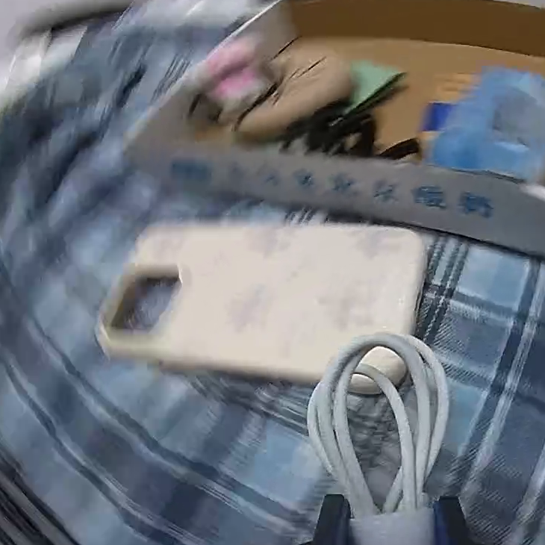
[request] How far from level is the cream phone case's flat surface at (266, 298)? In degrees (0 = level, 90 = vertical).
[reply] 1 deg
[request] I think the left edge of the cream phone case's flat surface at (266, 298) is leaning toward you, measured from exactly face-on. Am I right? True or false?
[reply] False
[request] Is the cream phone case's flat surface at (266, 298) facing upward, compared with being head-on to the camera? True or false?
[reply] True
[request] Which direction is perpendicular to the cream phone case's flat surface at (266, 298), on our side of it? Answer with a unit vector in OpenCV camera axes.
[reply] (-0.35, -0.57, -0.74)
